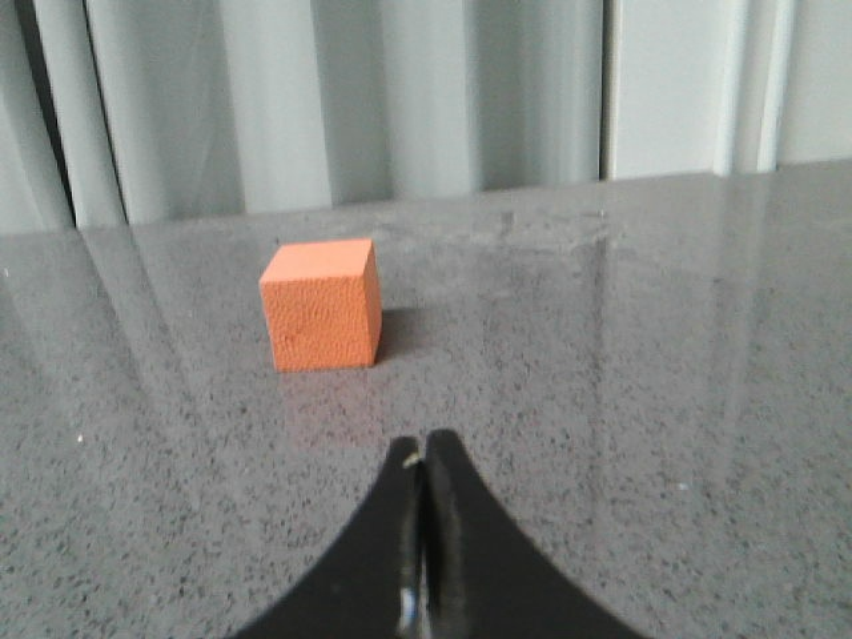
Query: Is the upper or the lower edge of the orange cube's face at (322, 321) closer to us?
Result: Upper.
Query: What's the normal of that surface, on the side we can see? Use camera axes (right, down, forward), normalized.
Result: (-0.02, 0.44, -0.90)
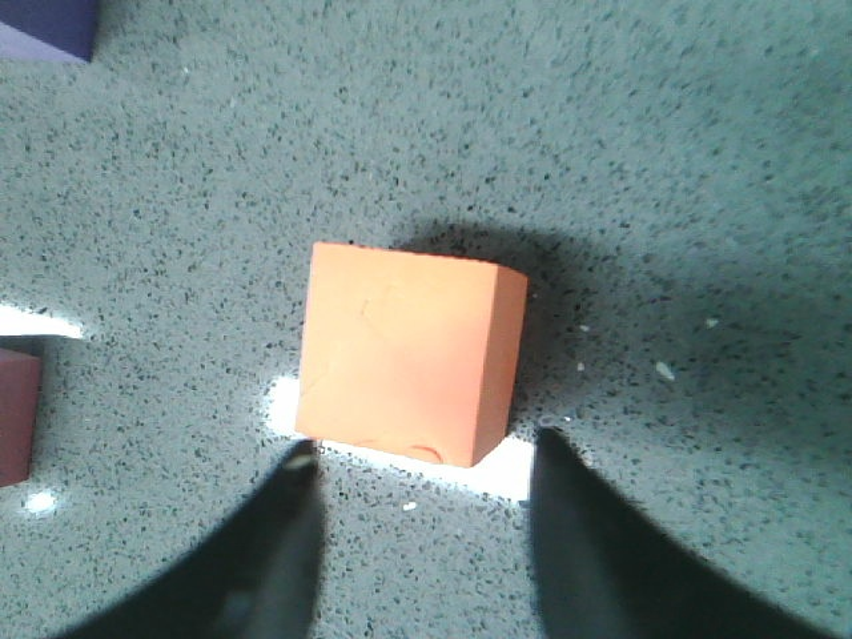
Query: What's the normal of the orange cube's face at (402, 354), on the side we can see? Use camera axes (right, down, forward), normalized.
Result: (-0.31, 0.01, -0.95)
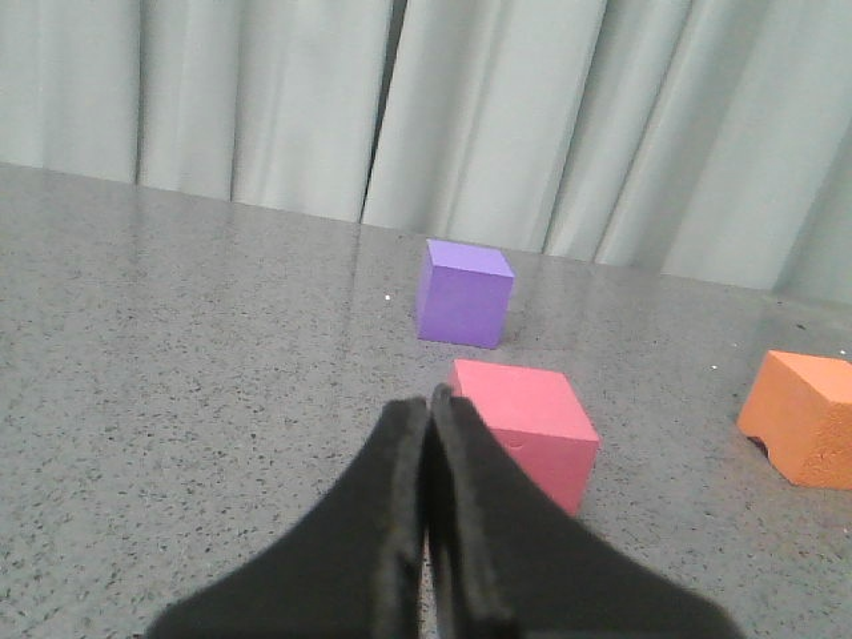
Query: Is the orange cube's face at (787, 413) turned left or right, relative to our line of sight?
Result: Left.
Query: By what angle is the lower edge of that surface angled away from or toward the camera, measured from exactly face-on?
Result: Toward by 3°.
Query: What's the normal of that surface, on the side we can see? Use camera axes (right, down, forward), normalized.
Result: (-0.97, -0.10, -0.21)
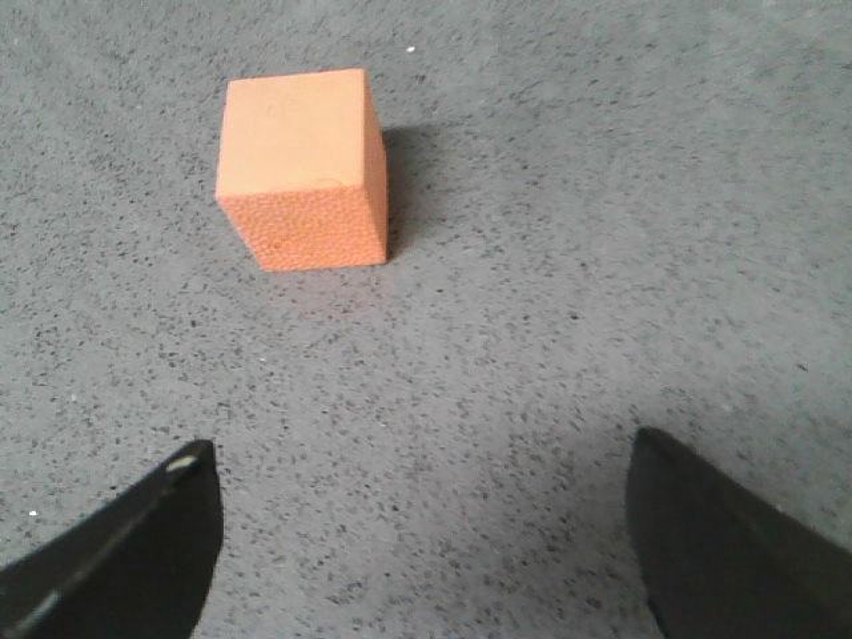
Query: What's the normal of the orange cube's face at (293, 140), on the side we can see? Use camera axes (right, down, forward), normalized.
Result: (-0.09, -0.42, -0.90)
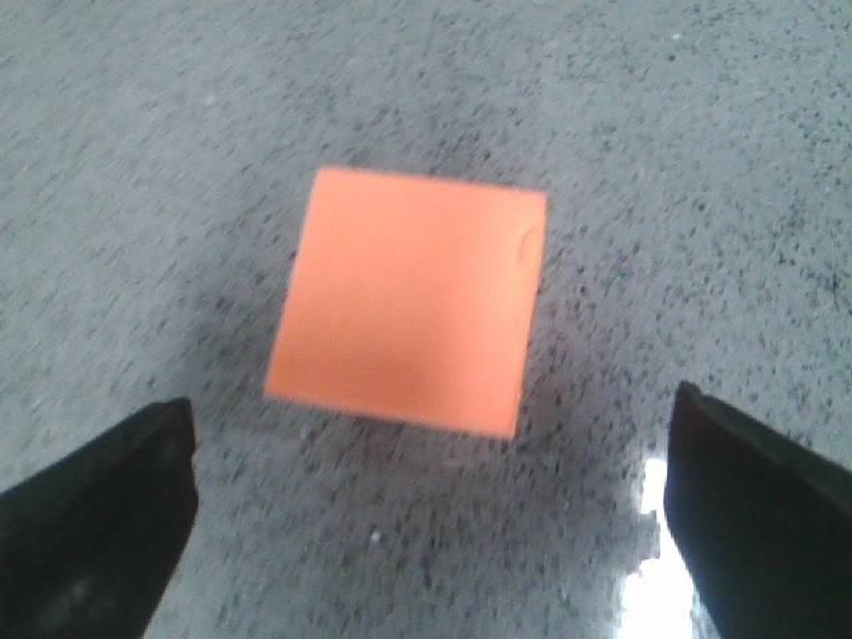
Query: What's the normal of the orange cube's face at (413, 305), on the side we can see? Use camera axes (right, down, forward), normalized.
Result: (-0.13, -0.17, -0.98)
